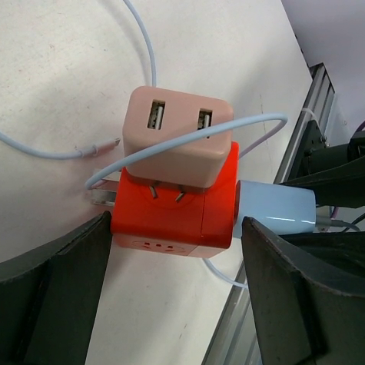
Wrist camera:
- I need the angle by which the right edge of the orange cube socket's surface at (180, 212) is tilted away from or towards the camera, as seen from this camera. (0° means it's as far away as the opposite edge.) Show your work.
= Normal (right, down, forward): (0.10, -0.29, -0.95)
Result: Away by 6°
